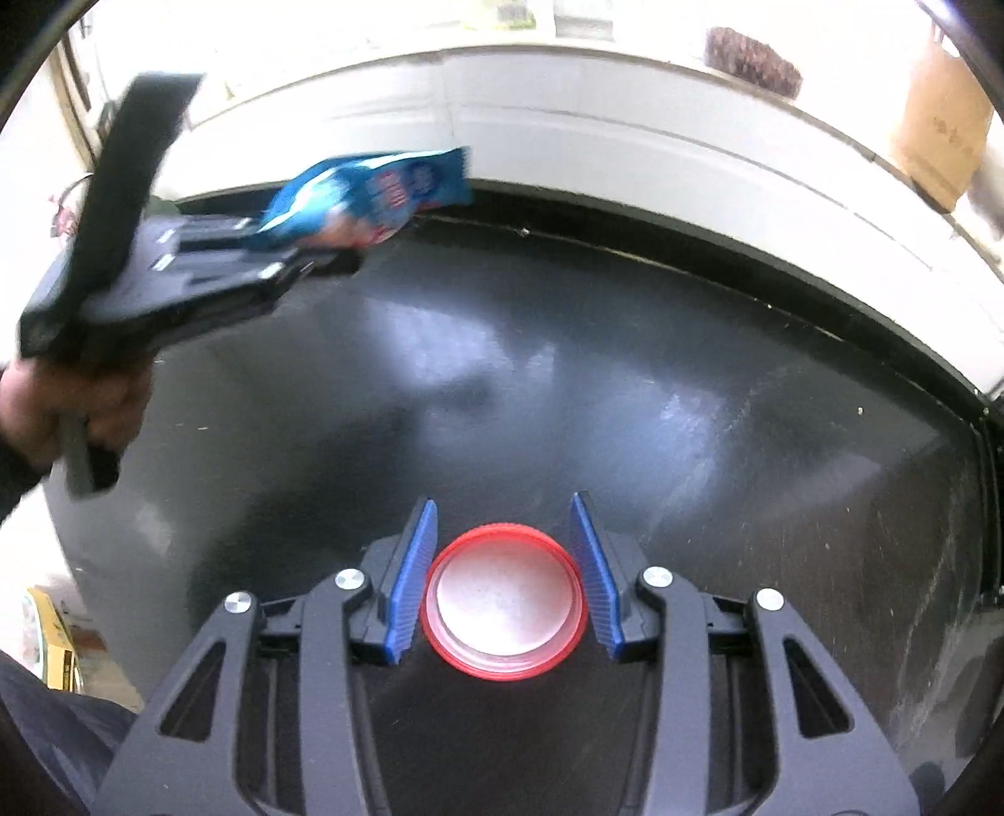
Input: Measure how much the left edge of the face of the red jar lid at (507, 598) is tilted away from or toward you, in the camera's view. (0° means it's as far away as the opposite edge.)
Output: 1° away
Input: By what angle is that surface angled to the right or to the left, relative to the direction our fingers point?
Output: 2° left
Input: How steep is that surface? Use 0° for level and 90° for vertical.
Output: 10°
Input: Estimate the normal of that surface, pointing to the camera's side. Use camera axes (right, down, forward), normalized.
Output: x=-0.03, y=-0.33, z=-0.94
